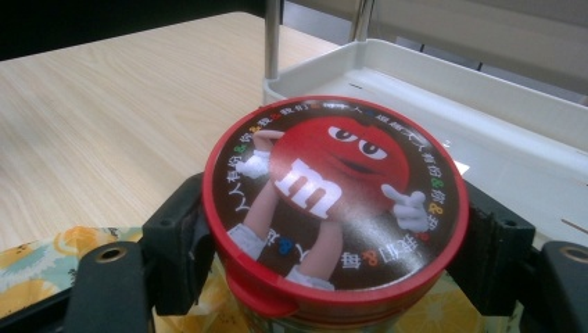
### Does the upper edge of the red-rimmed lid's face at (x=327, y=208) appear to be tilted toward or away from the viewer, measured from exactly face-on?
Away from the viewer

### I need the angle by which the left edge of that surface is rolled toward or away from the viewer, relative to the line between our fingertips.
Toward the viewer by 2°

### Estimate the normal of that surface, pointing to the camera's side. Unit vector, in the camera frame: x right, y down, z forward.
x=0.04, y=-0.66, z=-0.75

